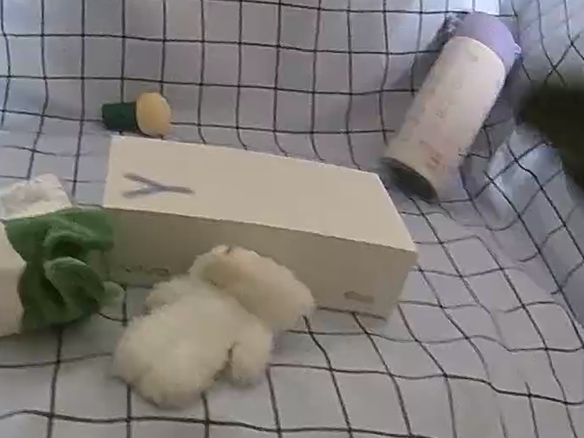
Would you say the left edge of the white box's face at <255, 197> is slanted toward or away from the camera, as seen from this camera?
Toward
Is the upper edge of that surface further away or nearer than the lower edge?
Further away
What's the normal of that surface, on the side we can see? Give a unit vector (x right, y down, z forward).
[0.24, -0.83, -0.50]
